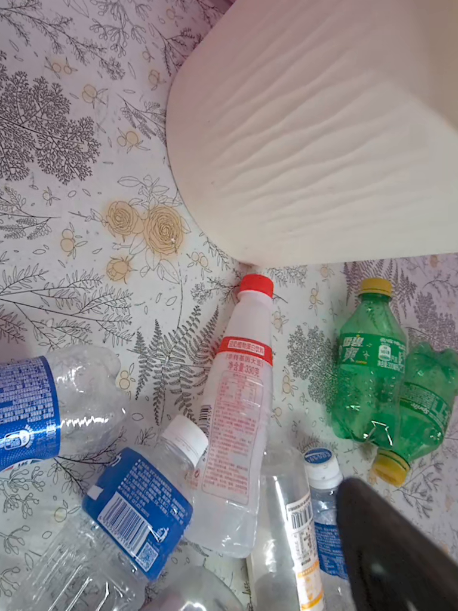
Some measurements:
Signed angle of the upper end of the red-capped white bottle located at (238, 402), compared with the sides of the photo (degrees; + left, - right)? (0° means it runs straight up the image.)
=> -7
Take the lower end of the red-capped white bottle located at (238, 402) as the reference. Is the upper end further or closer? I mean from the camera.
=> further
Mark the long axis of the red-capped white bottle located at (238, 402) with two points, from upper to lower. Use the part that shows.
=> (254, 274) and (220, 553)
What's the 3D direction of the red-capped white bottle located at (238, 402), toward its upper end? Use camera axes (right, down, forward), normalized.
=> [0.14, -0.88, 0.45]
